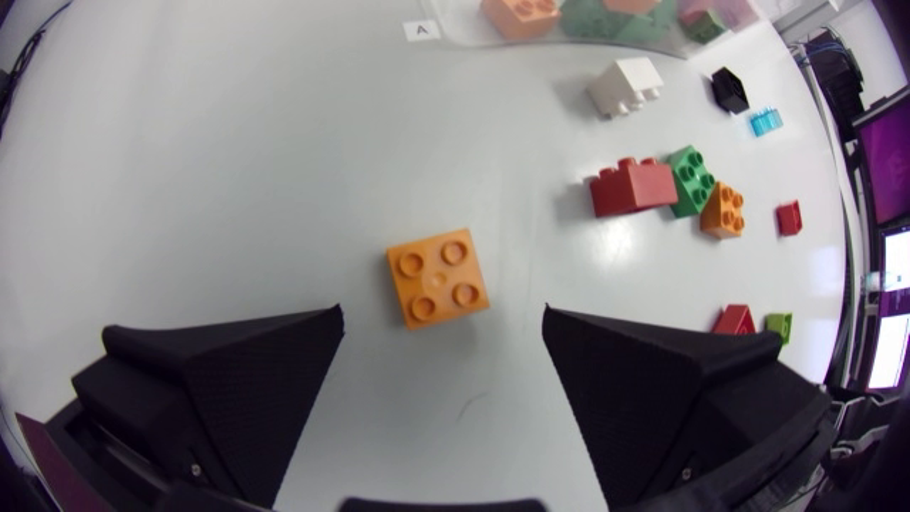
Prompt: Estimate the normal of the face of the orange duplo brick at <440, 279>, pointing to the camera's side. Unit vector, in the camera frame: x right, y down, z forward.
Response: [0.17, -0.03, -0.98]

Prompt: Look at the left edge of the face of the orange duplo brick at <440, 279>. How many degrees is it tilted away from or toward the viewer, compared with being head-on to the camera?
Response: Toward the viewer by 7°

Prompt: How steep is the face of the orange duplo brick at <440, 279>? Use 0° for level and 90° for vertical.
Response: 1°

